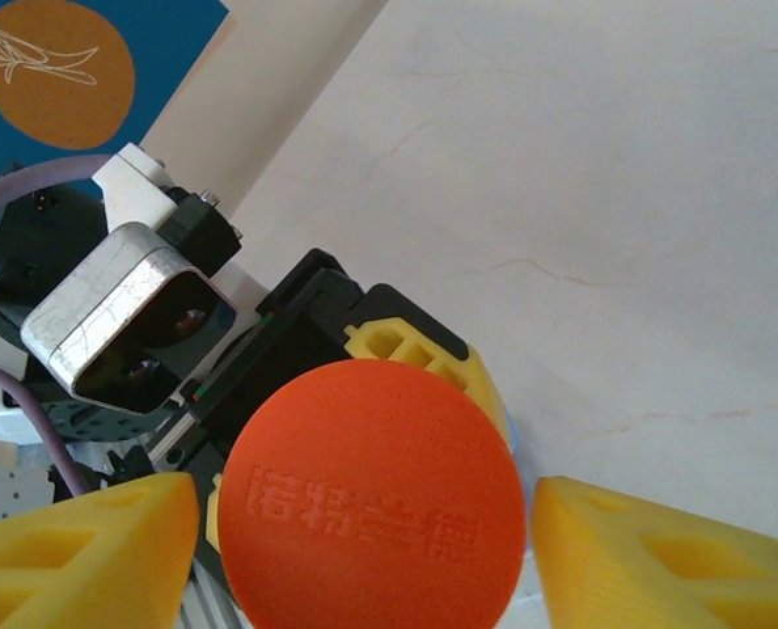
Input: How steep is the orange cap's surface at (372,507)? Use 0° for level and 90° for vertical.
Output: 34 deg
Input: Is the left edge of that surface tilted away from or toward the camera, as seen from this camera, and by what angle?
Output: 0 deg
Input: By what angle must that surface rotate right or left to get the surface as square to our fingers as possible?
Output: turn it right by 2 deg
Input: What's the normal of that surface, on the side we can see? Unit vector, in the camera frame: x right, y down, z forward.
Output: [0.03, -0.27, -0.96]
